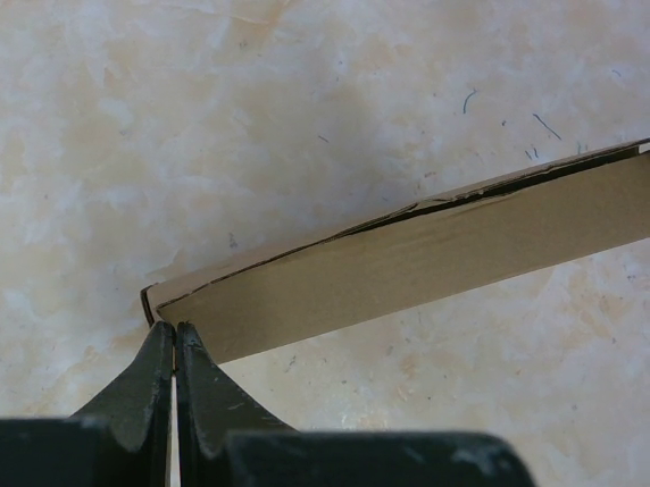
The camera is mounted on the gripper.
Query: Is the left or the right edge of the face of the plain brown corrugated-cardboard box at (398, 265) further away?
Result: Right
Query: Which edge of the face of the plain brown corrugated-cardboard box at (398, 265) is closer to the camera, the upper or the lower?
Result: Upper
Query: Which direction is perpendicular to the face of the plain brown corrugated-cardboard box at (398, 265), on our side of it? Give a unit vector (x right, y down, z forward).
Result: (0.38, 0.22, -0.90)
